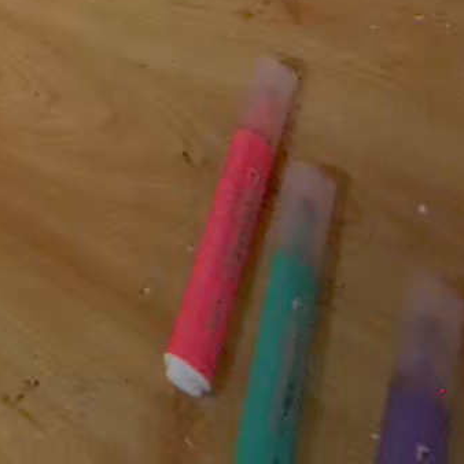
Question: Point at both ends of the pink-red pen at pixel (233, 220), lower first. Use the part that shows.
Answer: (184, 392) and (279, 60)

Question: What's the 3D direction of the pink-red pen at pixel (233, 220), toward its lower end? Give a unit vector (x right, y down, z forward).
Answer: [-0.36, 0.84, -0.42]

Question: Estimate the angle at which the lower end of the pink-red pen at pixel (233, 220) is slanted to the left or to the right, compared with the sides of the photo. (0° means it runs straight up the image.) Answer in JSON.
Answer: {"direction": "left", "degrees": 16}

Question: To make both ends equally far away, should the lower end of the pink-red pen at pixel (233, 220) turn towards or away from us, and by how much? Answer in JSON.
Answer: {"turn": "away", "degrees": 25}

